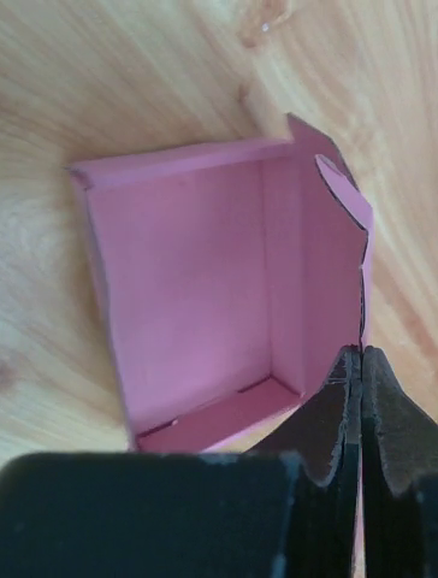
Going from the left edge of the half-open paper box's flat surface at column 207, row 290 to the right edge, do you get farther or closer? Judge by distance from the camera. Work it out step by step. Normal (right, down, forward): x=0.41, y=0.39, z=-0.82
Result: Farther
